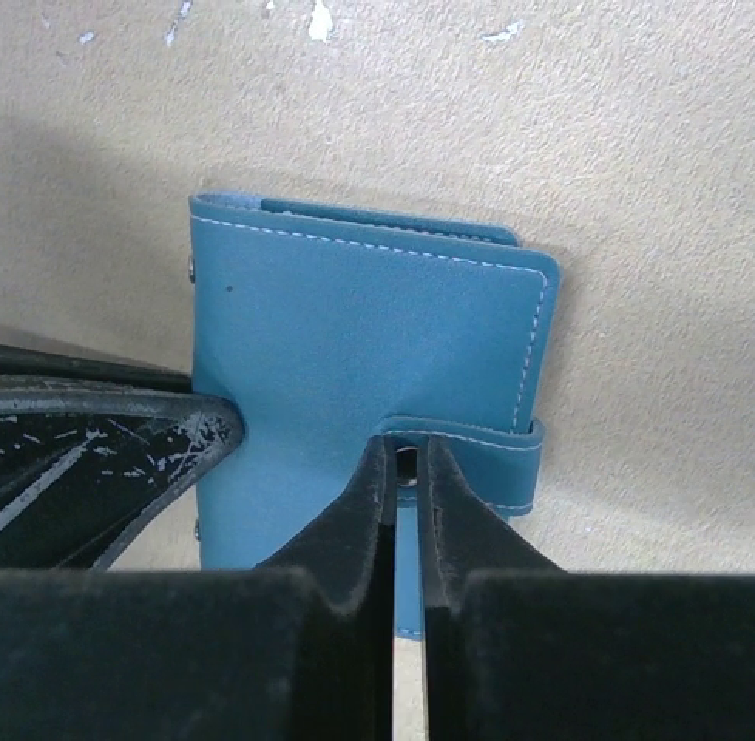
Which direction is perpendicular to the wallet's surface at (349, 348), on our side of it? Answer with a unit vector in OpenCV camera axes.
[-0.22, 0.39, -0.90]
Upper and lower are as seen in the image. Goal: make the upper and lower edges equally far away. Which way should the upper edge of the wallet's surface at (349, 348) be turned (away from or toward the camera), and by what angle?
Turn it 22° away from the camera
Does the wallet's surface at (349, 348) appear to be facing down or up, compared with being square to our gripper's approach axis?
Up
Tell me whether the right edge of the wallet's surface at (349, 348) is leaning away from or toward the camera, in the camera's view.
Toward
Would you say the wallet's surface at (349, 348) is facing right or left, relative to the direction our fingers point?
Left
